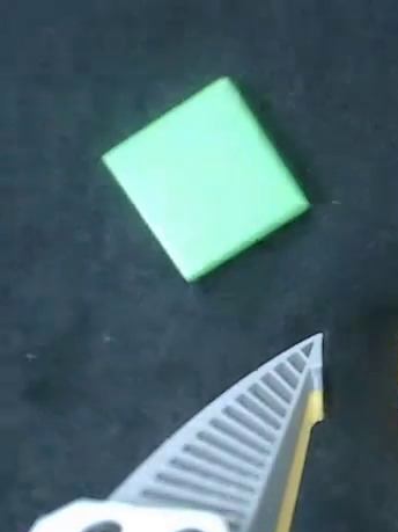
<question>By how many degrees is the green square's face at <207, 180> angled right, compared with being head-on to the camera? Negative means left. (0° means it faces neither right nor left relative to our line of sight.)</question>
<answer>-15</answer>
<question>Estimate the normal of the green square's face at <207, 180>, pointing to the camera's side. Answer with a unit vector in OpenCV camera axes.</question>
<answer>[-0.28, 0.12, -0.95]</answer>
